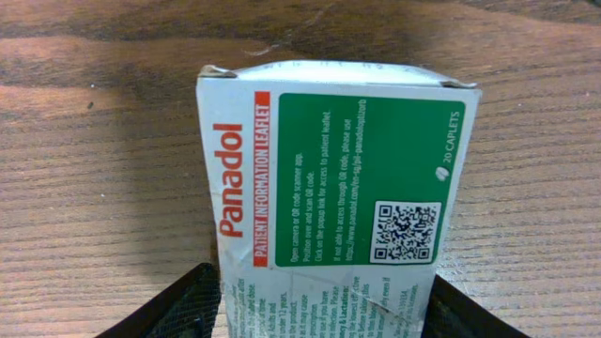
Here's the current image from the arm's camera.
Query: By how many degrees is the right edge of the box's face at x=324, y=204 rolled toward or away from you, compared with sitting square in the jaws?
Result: 0 degrees
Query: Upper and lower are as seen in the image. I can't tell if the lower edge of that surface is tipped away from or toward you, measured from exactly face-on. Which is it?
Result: away
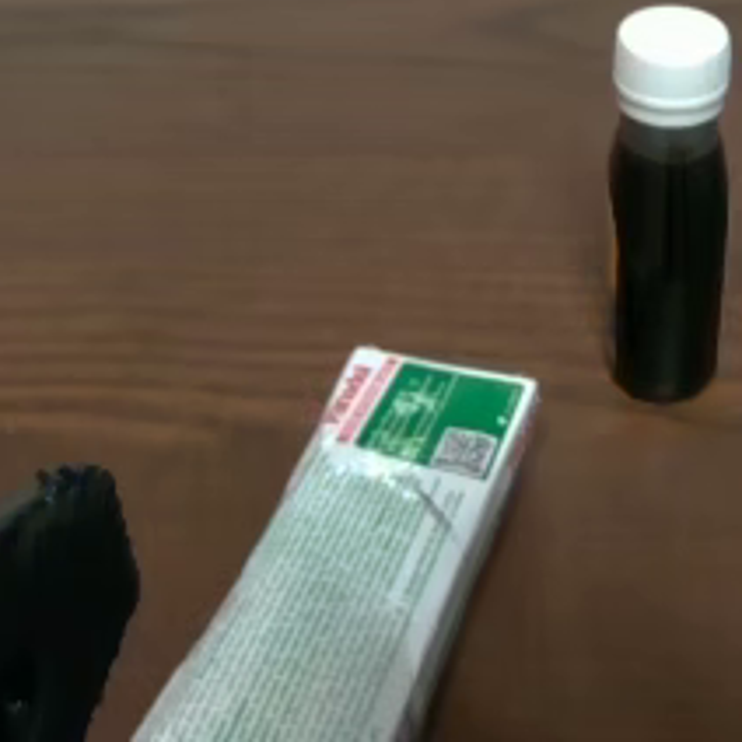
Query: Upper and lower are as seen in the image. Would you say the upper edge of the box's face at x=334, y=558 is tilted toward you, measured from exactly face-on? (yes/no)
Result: no
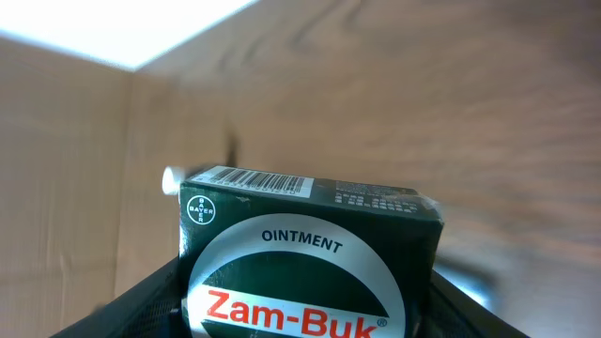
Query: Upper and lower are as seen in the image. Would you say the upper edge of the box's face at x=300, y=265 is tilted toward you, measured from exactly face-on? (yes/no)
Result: yes
